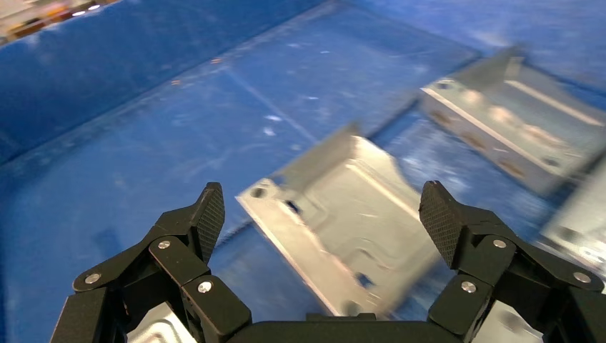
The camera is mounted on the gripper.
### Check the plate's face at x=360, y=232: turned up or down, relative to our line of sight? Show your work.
Normal (right, down, forward): [-0.13, -0.62, -0.77]
Result: up

